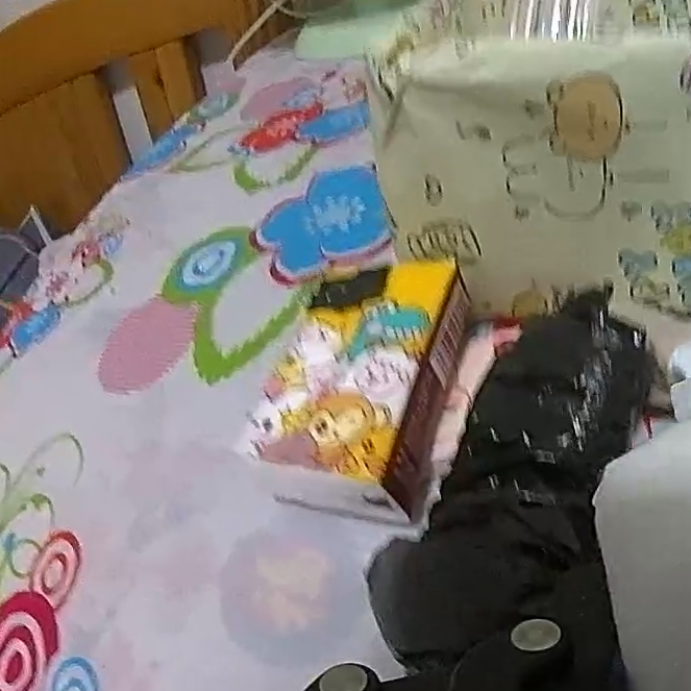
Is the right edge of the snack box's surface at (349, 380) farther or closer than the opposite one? closer
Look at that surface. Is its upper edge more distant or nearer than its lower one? more distant
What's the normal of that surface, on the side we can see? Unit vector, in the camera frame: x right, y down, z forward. [-0.43, -0.65, -0.62]
